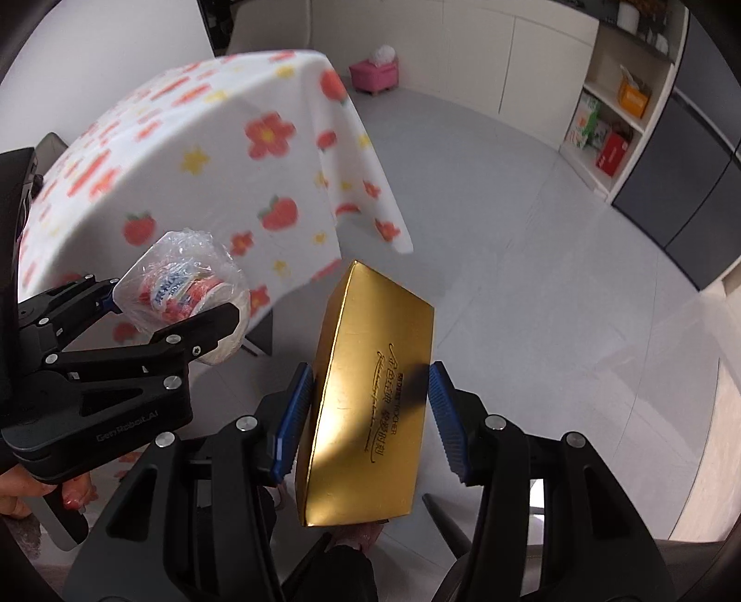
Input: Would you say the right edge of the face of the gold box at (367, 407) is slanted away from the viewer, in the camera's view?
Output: yes
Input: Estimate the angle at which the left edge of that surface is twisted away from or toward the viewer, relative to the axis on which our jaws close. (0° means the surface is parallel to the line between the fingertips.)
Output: toward the viewer by 35 deg
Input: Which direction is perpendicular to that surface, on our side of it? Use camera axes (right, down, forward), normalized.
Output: (0.58, -0.27, -0.77)
